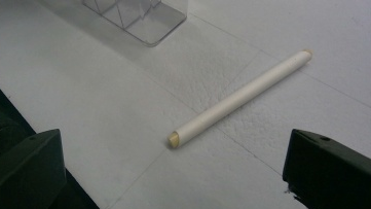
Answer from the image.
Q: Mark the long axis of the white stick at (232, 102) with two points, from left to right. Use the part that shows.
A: (169, 143) and (310, 51)
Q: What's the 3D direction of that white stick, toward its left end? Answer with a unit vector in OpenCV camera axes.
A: x=-0.80, y=0.49, z=-0.34
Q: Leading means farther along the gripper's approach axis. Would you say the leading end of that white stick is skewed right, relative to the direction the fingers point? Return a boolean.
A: true
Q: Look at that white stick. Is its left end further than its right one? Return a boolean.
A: false
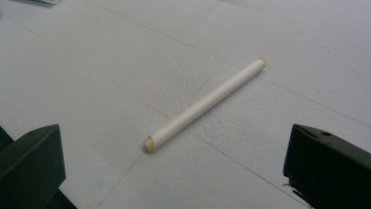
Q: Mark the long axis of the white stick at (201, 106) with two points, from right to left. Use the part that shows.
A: (264, 60) and (145, 147)
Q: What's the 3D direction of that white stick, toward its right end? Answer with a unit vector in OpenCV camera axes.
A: x=0.74, y=-0.53, z=0.41
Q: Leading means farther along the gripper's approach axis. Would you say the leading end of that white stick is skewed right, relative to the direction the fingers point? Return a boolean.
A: true
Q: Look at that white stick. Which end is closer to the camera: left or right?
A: the left end
